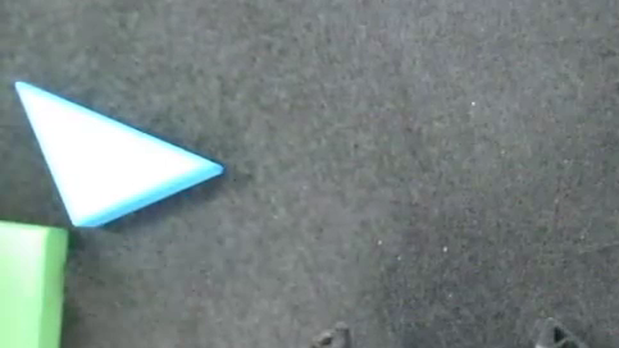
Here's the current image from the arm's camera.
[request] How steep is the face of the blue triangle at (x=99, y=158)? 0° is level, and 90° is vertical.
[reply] 1°
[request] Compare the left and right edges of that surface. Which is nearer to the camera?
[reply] the right edge
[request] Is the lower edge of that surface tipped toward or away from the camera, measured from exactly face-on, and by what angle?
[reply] toward the camera by 8°
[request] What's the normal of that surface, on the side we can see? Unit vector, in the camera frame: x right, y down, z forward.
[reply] (-0.22, -0.11, -0.97)
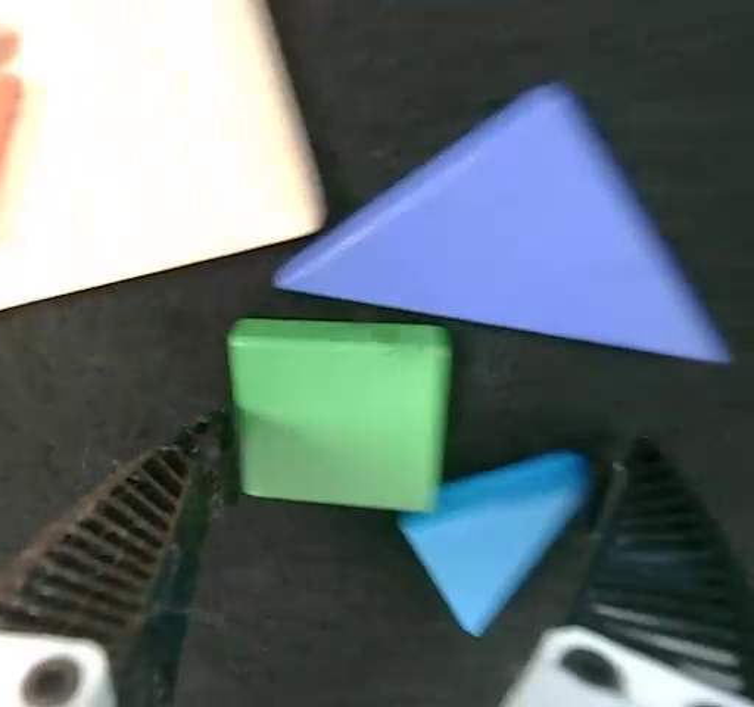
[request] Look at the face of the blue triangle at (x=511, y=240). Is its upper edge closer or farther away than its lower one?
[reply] closer
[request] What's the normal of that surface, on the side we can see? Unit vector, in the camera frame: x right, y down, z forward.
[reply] (0.02, 0.50, -0.87)
